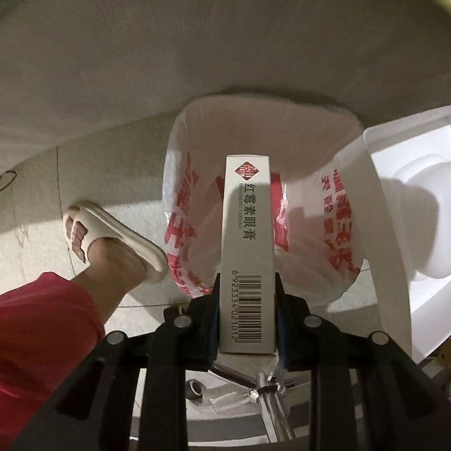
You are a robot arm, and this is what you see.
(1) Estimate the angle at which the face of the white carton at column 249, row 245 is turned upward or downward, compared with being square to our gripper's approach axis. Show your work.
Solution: Normal (right, down, forward): [-0.08, -0.33, -0.94]
Fingers: [0.09, -0.27, 0.96]
Result: Upward by 35 degrees
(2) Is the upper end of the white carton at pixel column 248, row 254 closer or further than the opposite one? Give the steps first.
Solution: Ends: upper column 249, row 155; lower column 246, row 353
Axis, lower to upper (right, down, forward): [0.05, -0.94, 0.33]
Result: Further
